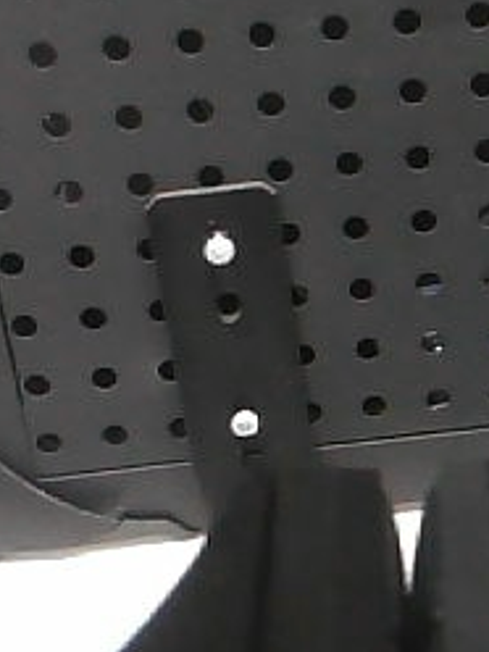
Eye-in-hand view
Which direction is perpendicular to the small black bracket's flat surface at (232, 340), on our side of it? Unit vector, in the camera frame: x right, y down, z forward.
[0.02, 0.42, -0.91]

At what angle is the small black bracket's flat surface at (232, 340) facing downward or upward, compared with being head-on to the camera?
Down by 25°.

